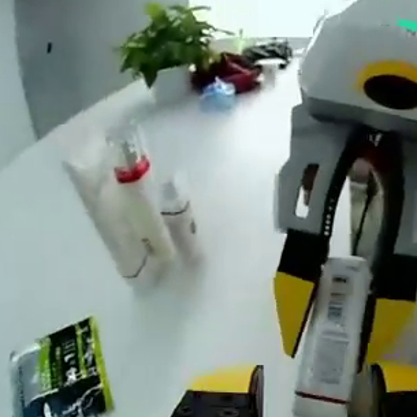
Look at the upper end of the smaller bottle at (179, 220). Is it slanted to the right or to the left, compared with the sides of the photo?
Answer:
Left
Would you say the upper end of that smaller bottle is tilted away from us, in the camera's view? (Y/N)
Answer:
N
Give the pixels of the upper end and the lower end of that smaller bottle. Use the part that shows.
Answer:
(167, 179) and (194, 261)
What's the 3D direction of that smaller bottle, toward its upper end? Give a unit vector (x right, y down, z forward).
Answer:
[-0.21, -0.82, -0.53]
